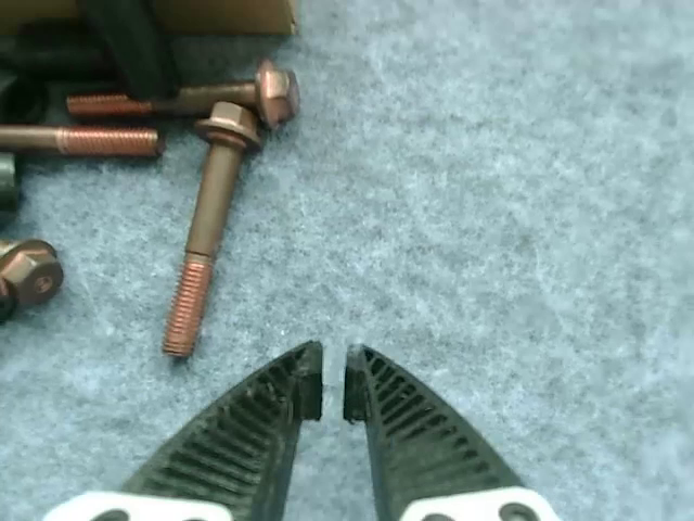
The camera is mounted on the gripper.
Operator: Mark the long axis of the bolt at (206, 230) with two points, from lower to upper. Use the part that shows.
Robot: (176, 357) and (236, 105)
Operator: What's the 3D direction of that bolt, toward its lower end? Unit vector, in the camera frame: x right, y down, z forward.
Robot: [-0.20, 0.97, -0.10]
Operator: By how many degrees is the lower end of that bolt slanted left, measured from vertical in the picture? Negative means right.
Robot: 13
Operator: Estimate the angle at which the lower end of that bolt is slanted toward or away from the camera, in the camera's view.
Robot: 6° toward the camera
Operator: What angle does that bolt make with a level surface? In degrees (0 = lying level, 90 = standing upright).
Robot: 5°
